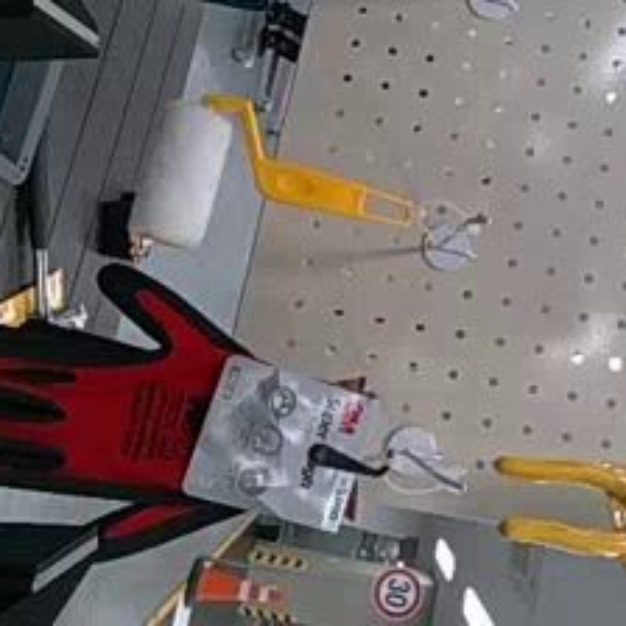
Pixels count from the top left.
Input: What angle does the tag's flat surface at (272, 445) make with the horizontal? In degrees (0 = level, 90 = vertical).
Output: 11°
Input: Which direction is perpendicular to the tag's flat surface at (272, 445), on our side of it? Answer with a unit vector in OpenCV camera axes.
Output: (0.09, -0.01, -1.00)
